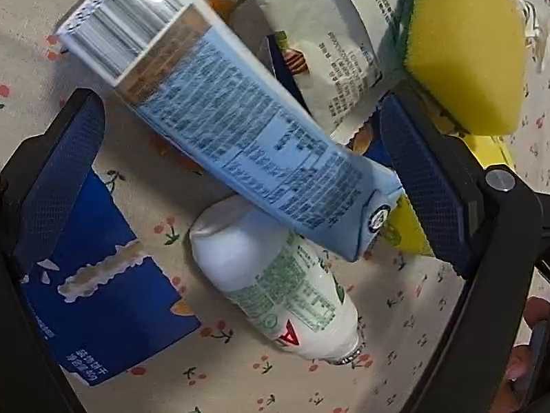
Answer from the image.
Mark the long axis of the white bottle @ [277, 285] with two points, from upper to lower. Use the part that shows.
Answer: [208, 207] and [350, 357]
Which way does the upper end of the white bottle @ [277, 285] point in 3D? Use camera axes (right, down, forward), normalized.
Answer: x=-0.51, y=-0.70, z=-0.50
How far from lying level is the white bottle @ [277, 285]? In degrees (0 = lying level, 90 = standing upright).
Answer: 3°
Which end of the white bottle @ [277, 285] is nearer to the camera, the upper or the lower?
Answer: Upper
